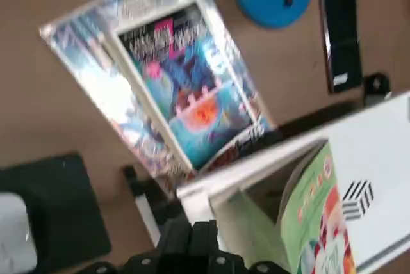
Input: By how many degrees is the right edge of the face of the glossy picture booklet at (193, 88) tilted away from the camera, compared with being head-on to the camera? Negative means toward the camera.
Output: 32
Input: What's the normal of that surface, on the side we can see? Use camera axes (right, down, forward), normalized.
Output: [0.55, 0.01, -0.83]
